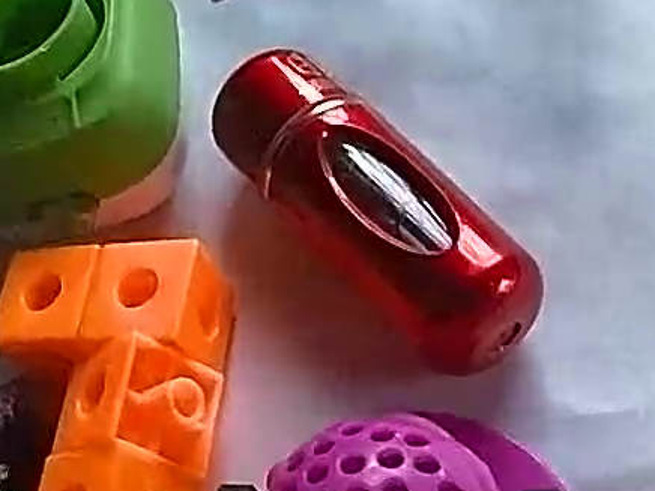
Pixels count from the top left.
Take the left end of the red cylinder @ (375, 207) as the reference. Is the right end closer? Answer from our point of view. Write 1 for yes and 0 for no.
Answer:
1
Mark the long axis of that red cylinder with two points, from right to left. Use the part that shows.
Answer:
(515, 343) and (235, 71)
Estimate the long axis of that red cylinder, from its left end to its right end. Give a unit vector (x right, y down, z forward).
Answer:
x=0.62, y=0.64, z=-0.45
